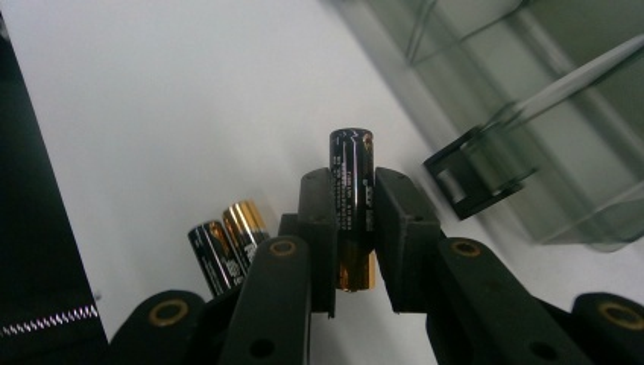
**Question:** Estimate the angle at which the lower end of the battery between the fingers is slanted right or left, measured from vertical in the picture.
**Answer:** 1° right

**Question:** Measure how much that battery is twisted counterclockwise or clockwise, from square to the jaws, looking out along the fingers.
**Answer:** 1° counterclockwise

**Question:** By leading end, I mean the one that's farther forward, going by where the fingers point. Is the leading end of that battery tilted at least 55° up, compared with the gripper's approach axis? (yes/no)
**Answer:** yes

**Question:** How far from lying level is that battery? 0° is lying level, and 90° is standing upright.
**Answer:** 9°

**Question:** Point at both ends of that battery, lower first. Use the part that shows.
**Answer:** [356, 291] and [353, 128]

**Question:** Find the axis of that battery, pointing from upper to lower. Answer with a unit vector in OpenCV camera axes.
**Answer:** [0.01, 1.00, -0.08]

